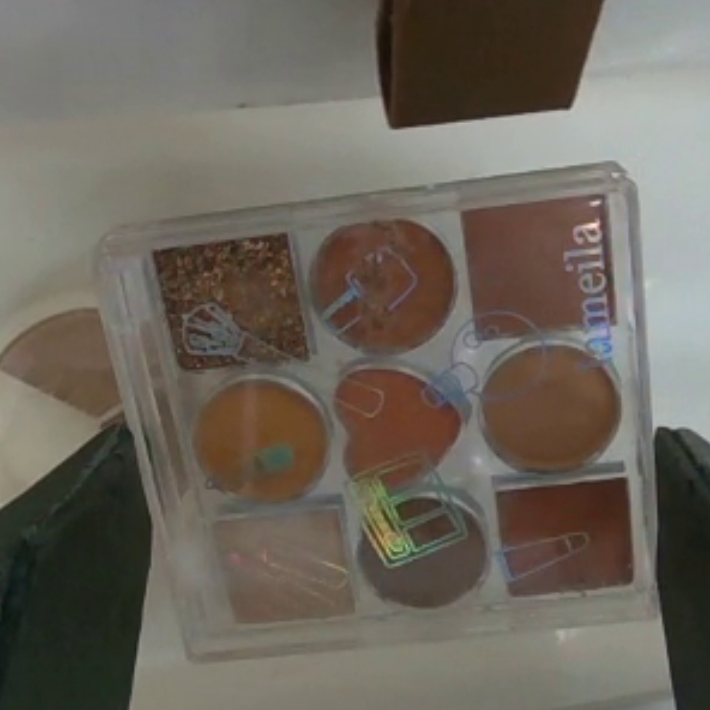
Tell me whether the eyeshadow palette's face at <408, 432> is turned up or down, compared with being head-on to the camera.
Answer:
Down
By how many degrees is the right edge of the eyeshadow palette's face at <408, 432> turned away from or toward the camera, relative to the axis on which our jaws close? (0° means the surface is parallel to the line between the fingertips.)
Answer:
Away from the camera by 2°
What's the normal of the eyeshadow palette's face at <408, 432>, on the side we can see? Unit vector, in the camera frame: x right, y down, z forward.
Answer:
(-0.01, 0.22, -0.97)
